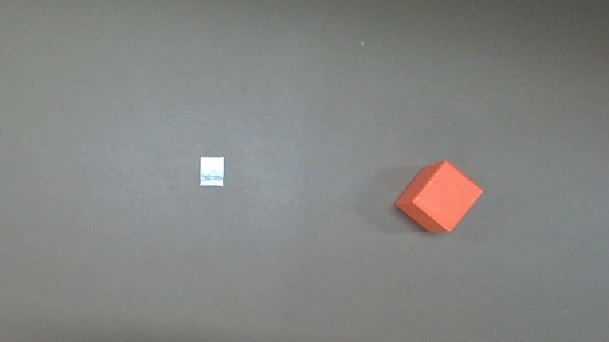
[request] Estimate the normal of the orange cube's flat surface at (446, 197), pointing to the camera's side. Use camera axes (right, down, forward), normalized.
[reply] [0.20, -0.02, -0.98]
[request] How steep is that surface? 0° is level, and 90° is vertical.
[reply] 4°.
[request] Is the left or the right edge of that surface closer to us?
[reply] Left.
